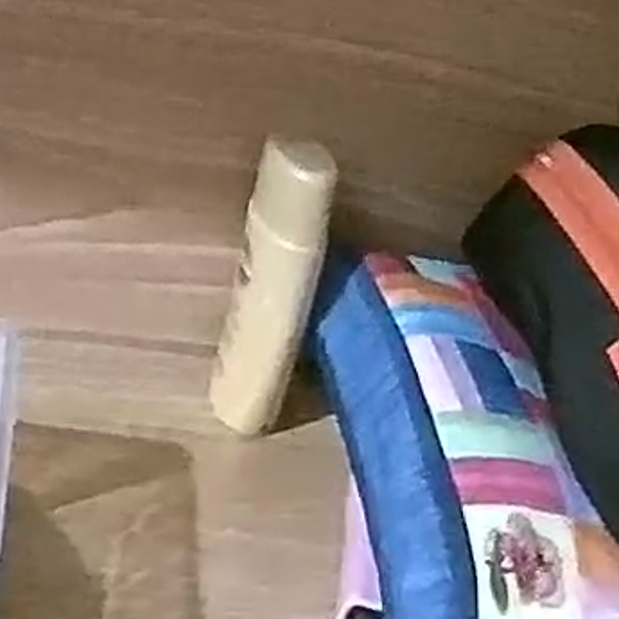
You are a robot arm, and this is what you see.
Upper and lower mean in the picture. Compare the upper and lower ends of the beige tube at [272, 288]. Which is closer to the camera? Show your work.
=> Ends: lower [237, 436]; upper [300, 138]
Axis, upper to lower (right, down, forward): [-0.23, 0.86, 0.45]
Result: the upper end
